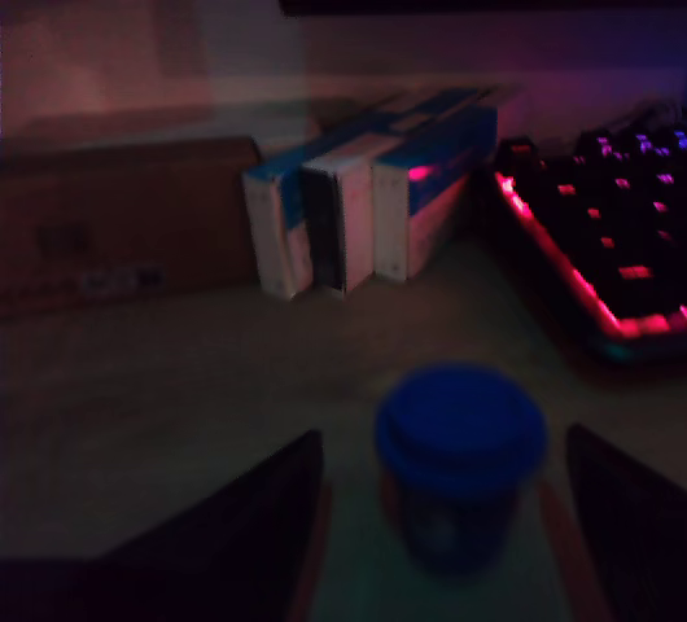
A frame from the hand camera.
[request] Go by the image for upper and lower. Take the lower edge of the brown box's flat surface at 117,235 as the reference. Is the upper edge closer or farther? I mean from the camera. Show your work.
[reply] Normal (right, down, forward): (0.17, 0.52, -0.84)
Result: closer
